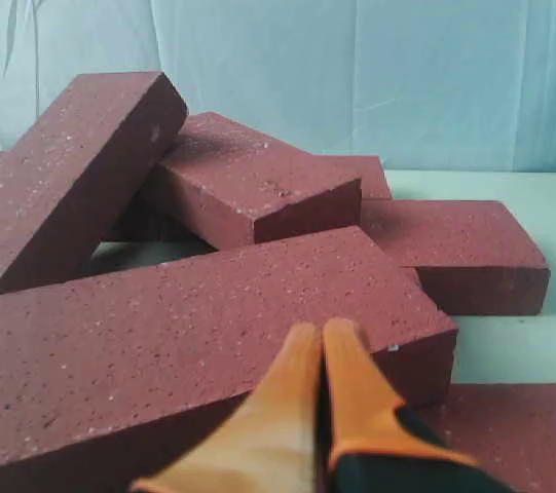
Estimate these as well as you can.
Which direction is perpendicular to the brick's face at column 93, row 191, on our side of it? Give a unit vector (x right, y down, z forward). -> [0.85, 0.17, -0.50]
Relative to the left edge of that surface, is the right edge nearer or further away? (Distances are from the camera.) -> Further away.
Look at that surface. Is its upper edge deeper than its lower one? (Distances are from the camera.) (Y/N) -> N
